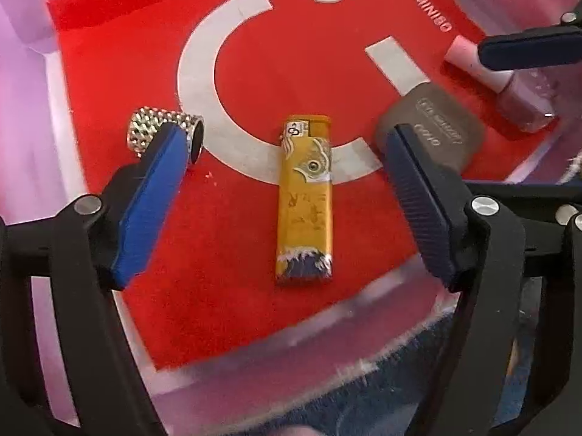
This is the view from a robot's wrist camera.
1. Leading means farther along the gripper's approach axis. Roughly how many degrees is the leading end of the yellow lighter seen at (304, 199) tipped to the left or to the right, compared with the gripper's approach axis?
4 degrees to the right
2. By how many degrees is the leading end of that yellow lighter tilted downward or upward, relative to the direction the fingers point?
31 degrees upward
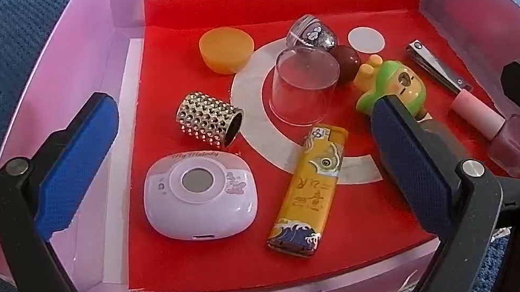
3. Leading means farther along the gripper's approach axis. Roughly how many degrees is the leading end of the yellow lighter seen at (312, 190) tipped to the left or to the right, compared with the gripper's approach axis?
23 degrees to the right
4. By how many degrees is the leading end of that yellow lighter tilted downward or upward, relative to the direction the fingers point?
14 degrees upward
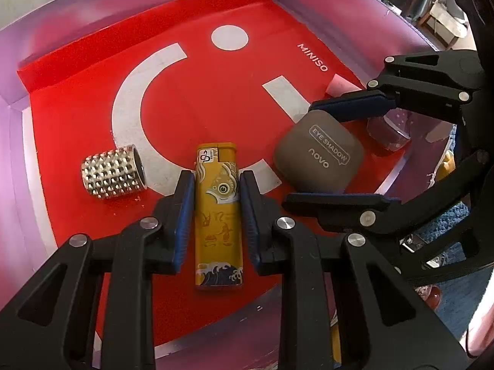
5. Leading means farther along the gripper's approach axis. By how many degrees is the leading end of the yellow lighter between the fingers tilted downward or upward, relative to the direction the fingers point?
39 degrees upward
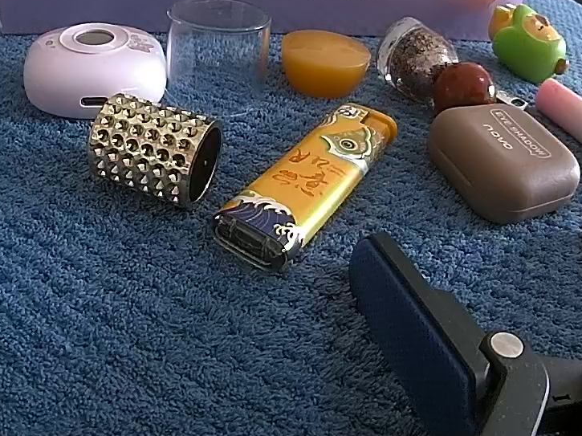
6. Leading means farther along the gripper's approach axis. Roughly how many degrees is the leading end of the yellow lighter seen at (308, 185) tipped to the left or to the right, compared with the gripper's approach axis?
46 degrees to the right
